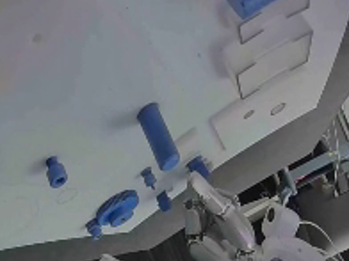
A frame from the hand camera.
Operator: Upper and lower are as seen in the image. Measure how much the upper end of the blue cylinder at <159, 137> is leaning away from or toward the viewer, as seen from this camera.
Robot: Away by 22 deg.
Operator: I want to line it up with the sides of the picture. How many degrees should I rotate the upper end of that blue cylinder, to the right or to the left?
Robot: Turn it right by 25 deg.
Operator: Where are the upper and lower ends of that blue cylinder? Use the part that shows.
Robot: <145, 107> and <173, 167>
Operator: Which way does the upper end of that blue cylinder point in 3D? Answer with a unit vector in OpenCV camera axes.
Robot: (-0.46, -0.81, 0.36)
